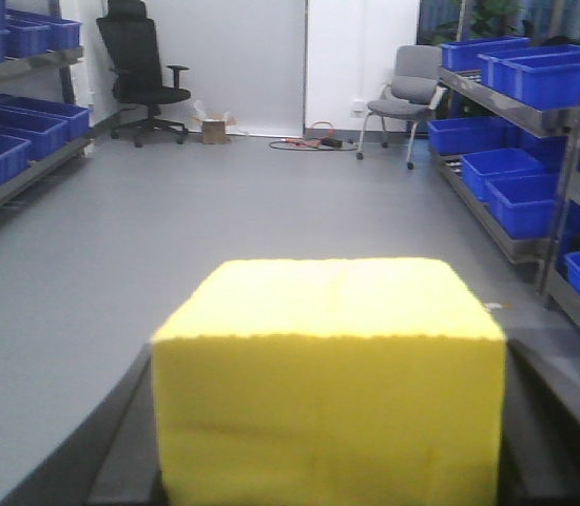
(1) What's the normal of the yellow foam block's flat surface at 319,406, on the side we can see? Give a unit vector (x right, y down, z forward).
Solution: [-0.07, 0.28, -0.96]
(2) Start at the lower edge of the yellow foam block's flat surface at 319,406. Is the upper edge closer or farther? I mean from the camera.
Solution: Closer
